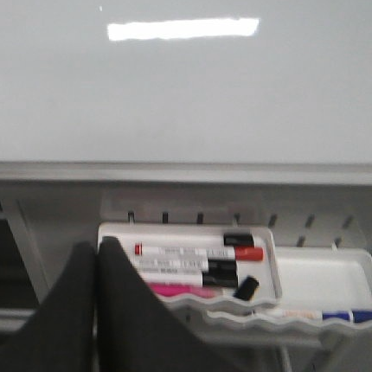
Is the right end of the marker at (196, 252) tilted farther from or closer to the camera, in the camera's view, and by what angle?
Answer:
farther by 7 deg
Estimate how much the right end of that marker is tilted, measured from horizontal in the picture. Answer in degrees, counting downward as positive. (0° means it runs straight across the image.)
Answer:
2
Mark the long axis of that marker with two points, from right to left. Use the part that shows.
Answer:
(263, 254) and (134, 249)
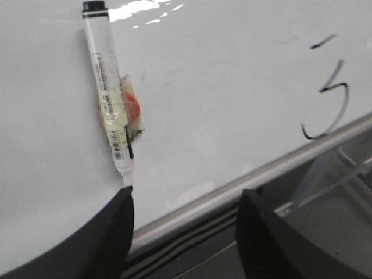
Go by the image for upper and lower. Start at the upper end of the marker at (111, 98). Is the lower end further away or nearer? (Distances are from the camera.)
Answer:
further away
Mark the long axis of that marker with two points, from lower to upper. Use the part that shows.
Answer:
(127, 187) and (93, 0)
